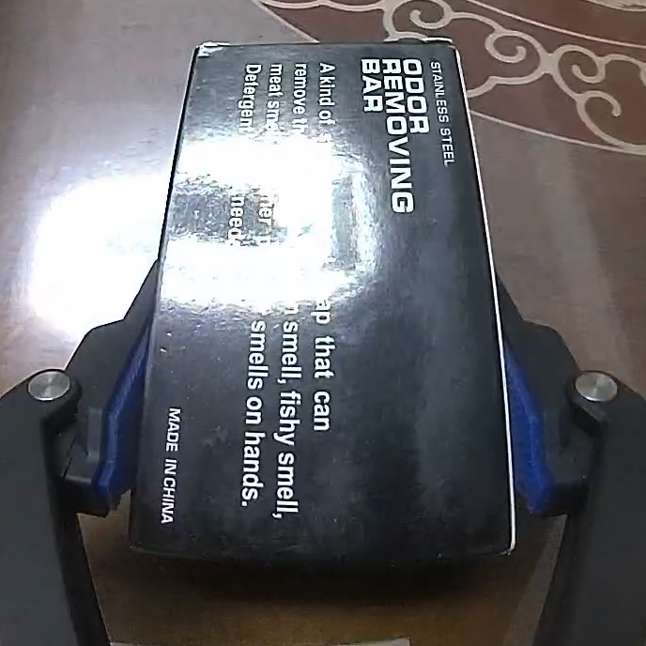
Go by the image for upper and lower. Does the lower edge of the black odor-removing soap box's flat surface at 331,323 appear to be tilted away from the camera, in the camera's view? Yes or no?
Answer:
no
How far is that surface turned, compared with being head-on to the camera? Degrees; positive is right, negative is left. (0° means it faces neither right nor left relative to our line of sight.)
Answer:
2
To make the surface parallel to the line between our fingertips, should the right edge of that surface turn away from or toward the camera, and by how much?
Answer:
turn it 1° away from the camera
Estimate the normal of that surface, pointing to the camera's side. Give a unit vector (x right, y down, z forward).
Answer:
(0.01, -0.32, -0.95)
